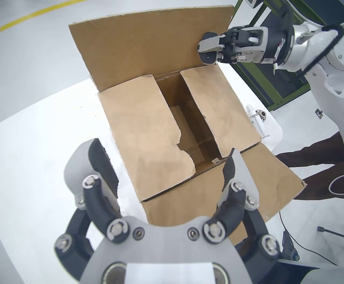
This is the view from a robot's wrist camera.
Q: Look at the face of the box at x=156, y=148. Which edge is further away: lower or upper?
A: upper
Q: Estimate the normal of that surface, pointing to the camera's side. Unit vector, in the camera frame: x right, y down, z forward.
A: x=0.18, y=-0.27, z=-0.95
